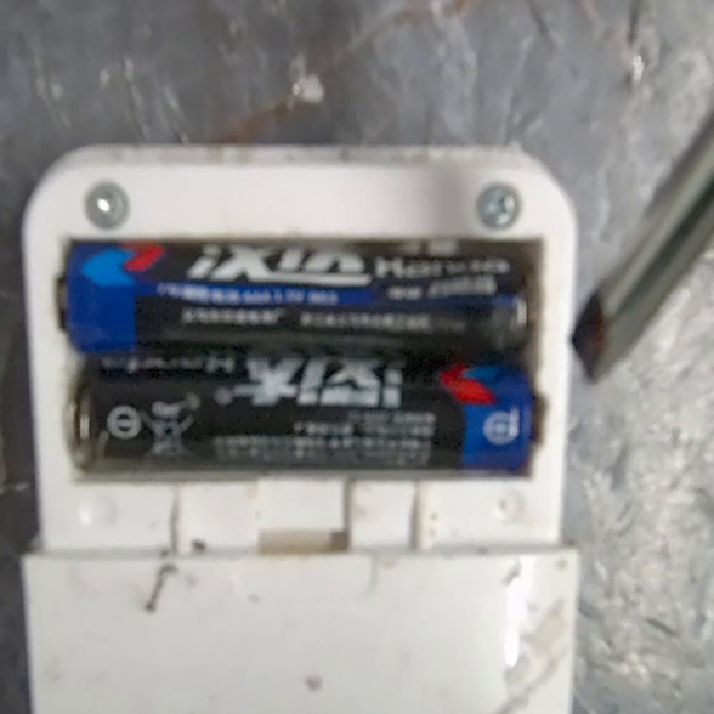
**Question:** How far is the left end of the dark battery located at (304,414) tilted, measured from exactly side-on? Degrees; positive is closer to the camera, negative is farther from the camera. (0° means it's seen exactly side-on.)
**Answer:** 2

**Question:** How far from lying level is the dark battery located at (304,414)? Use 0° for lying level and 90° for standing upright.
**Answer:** 1 degree.

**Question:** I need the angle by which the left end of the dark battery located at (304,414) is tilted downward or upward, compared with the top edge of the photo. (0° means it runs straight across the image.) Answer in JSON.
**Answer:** {"direction": "none", "degrees": 0}

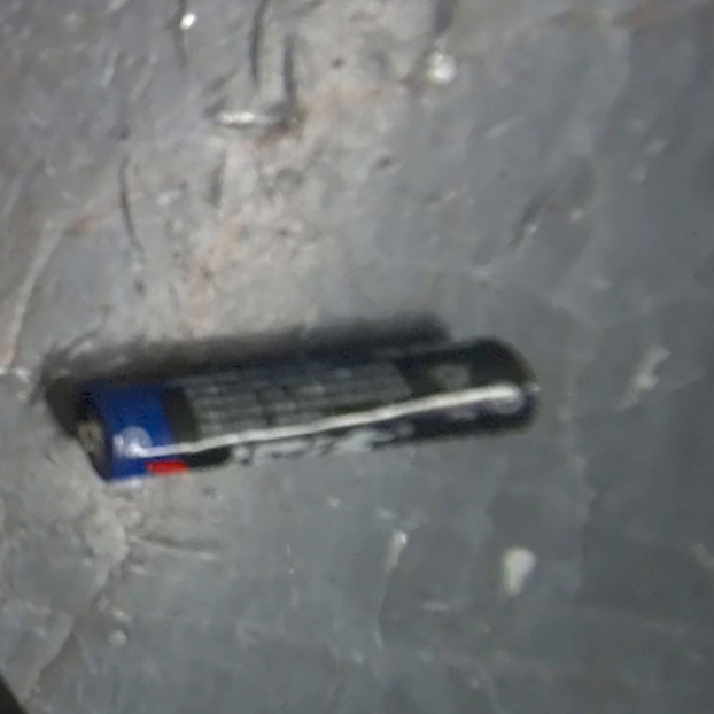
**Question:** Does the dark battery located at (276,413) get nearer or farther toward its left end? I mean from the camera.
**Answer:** Nearer.

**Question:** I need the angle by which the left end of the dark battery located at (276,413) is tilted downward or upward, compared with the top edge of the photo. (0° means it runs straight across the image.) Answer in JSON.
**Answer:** {"direction": "down", "degrees": 7}

